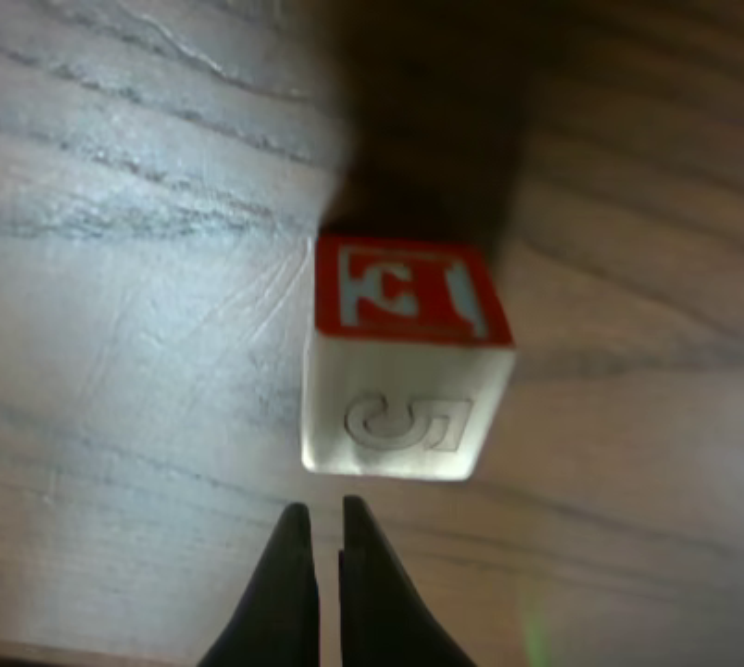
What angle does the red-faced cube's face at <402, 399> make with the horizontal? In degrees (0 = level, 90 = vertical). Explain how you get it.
Normal (right, down, forward): [0.08, 0.54, -0.84]
Up: [0.07, 0.61, -0.79]
Result: 5°.
